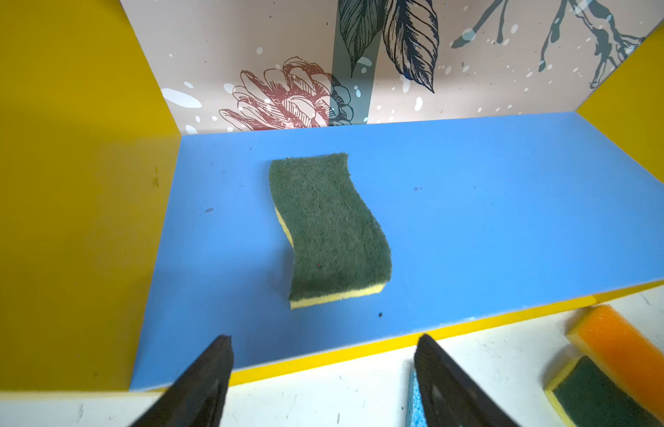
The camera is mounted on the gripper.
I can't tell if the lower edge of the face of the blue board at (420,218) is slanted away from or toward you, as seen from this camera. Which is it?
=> toward
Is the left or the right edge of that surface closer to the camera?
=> left
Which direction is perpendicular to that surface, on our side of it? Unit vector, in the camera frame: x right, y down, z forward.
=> (0.11, -0.56, -0.82)
